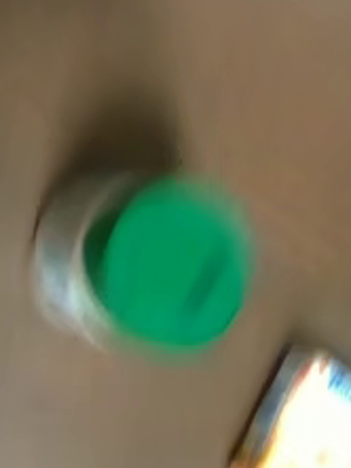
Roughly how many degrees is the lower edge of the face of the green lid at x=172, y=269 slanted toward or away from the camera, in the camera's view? Away by 5 deg
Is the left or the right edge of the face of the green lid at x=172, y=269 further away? Right
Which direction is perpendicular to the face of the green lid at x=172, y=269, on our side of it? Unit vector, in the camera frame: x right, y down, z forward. (0.53, 0.03, -0.85)
